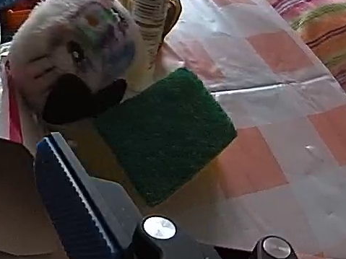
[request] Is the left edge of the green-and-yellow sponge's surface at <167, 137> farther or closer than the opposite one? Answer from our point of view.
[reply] Closer.
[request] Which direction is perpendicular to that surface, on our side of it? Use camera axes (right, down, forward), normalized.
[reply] [0.52, -0.45, -0.73]
